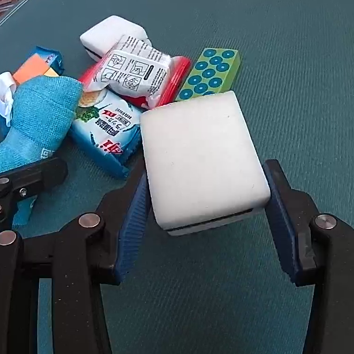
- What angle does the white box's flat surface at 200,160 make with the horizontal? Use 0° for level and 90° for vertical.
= 6°
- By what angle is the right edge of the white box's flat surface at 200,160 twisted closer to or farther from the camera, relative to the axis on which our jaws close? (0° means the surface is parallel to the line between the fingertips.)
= 7° closer to the camera
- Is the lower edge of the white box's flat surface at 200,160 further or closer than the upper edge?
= Closer
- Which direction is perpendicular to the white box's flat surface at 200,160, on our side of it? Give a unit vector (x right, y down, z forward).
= [-0.20, -0.38, -0.90]
